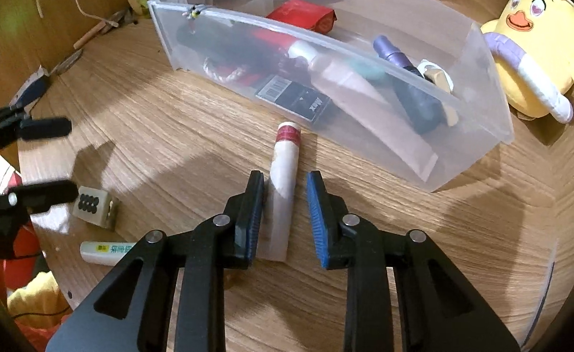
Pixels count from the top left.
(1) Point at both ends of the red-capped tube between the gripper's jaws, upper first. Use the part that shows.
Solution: (290, 122) and (271, 261)
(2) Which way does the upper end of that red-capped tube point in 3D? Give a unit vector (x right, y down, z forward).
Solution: x=0.12, y=-0.92, z=0.37
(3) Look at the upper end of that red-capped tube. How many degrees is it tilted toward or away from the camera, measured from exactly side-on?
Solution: 20° away from the camera
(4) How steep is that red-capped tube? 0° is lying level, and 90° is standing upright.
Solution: 2°
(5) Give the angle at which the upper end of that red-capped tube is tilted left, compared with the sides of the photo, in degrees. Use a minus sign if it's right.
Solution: -8
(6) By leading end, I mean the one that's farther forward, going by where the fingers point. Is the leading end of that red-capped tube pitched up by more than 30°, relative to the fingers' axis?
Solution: Yep
